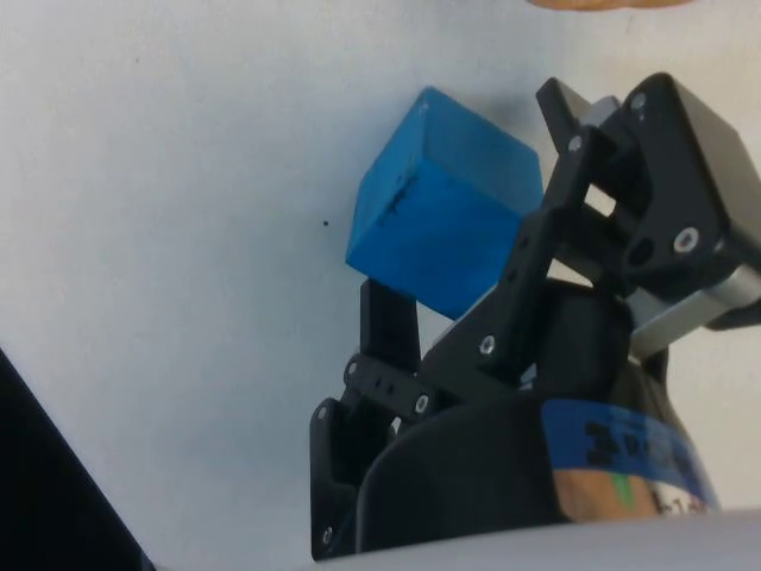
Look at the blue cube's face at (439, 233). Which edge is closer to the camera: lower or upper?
Upper
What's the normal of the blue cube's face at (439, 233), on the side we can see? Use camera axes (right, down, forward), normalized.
[-0.10, 0.64, -0.76]
